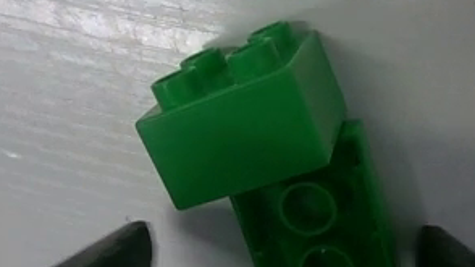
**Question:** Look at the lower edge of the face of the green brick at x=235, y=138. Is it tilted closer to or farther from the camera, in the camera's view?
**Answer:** farther from the camera

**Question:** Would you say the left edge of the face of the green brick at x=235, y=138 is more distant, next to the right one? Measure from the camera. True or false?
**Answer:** true

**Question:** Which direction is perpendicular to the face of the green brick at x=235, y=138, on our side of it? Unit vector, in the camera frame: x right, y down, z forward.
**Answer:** (-0.27, 0.32, -0.91)

